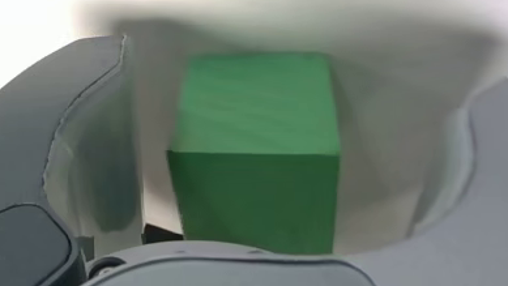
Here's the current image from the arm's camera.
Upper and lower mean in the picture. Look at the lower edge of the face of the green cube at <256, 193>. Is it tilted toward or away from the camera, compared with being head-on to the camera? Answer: away from the camera
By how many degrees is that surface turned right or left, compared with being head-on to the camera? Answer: left by 1°
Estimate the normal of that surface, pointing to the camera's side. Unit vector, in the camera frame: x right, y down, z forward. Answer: (-0.01, 0.65, -0.76)
